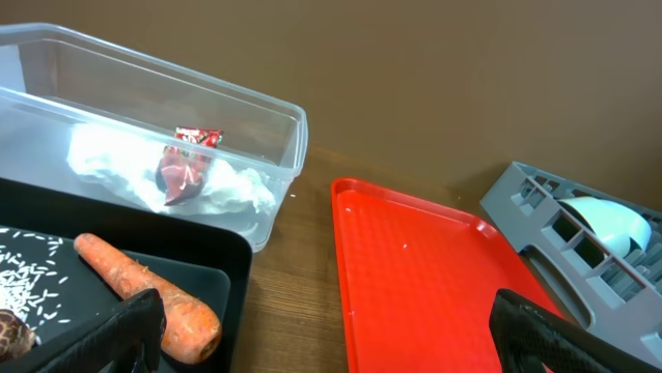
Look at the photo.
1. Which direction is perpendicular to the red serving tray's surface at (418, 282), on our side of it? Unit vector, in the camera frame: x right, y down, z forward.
[0.35, -0.81, -0.48]
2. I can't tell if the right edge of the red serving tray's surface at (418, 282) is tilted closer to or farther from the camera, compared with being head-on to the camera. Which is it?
farther from the camera
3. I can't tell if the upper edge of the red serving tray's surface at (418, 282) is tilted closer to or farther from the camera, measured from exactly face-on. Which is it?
farther from the camera
